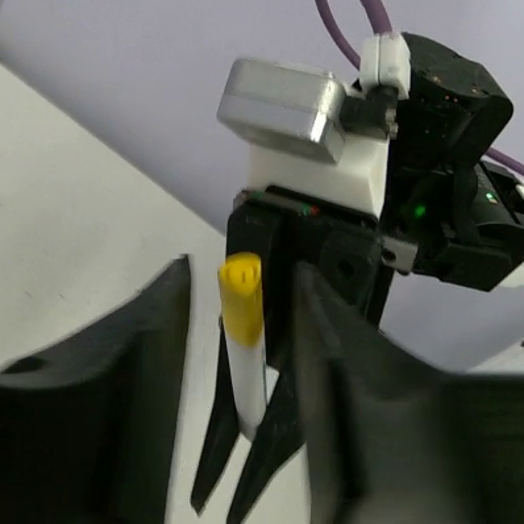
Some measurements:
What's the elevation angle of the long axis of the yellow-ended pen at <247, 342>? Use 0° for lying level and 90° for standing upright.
52°
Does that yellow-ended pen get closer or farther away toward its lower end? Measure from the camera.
farther away
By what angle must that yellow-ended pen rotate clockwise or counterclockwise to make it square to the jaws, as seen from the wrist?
0°
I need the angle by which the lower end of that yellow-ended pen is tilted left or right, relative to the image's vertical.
right by 3°
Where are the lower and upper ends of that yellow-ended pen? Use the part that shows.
<251, 439> and <242, 253>
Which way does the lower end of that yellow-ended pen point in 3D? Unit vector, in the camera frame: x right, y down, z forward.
(0.00, 0.59, 0.81)
